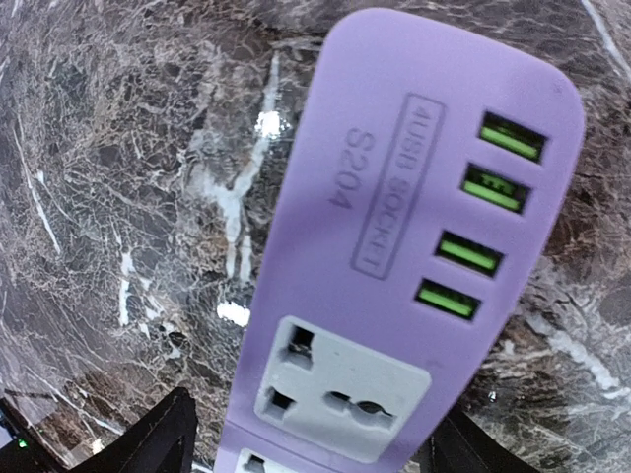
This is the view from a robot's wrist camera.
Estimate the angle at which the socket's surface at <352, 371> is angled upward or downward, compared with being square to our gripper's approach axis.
12 degrees upward
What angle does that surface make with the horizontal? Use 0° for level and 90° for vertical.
1 degree
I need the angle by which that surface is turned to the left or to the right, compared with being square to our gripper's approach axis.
19 degrees to the left
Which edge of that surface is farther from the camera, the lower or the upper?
the lower edge
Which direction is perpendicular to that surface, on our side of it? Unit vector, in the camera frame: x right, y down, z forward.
[-0.30, 0.22, -0.93]
